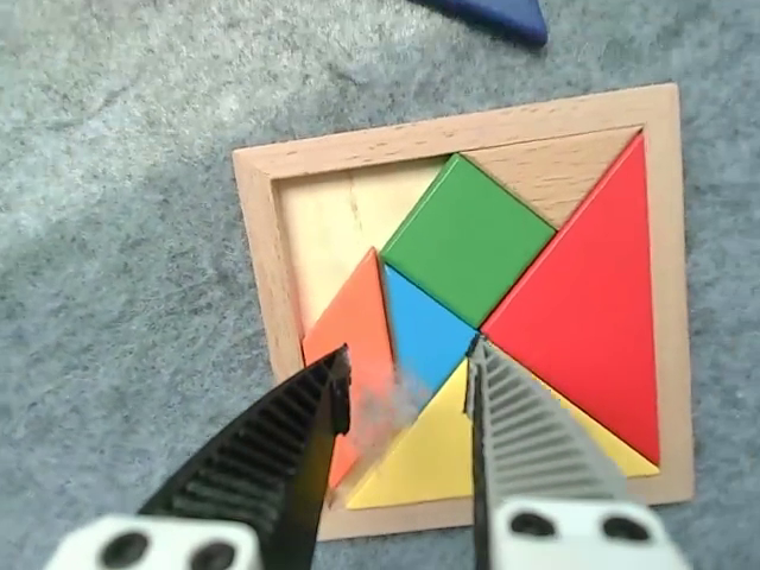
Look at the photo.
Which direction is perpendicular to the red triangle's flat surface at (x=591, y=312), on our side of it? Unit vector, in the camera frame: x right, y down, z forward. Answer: x=-0.02, y=0.19, z=-0.98
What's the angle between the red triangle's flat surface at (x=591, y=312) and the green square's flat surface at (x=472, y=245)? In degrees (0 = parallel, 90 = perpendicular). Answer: 1°
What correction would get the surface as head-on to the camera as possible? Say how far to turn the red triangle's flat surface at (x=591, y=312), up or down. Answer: turn it 15° up
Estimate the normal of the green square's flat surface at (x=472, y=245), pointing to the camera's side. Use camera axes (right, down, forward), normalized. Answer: x=-0.04, y=0.19, z=-0.98
